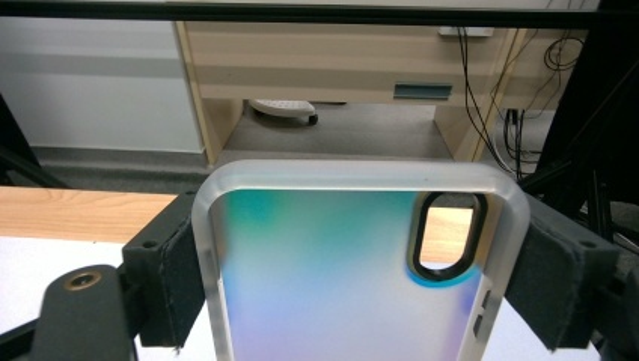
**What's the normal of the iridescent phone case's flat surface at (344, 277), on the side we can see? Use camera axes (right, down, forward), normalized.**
(0.07, 0.41, -0.91)

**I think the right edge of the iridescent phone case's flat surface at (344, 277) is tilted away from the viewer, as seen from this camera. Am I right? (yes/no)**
Yes

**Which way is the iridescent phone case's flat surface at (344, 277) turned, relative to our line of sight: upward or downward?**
Down

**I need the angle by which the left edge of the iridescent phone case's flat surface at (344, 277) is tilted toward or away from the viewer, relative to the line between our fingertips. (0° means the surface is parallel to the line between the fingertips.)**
Toward by 4 degrees

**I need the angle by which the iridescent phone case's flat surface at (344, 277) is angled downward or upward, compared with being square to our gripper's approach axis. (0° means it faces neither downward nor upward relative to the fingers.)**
Down by 7 degrees

